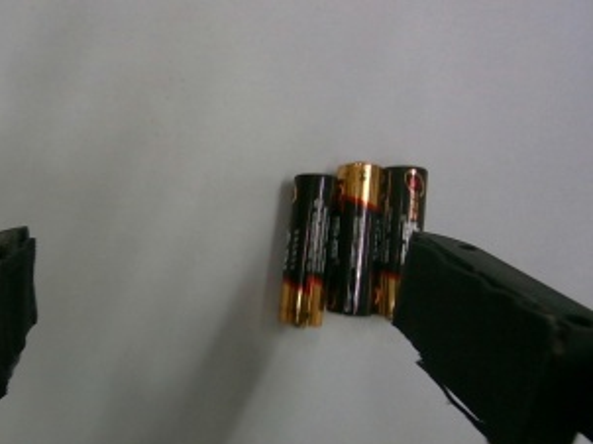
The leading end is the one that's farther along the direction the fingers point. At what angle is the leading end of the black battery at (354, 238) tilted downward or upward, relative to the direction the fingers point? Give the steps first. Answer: Ends: upper (360, 162); lower (348, 314)
Axis, lower to upper (right, down, forward): (0.08, -0.99, 0.07)
Fingers: (-0.26, -0.27, 0.93)
Result: Upward by 72 degrees.
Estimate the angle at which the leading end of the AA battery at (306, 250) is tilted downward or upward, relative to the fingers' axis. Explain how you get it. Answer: Ends: upper (311, 174); lower (301, 327)
Axis, lower to upper (right, down, forward): (0.06, -1.00, 0.03)
Fingers: (-0.26, -0.27, 0.93)
Result: Upward by 73 degrees.
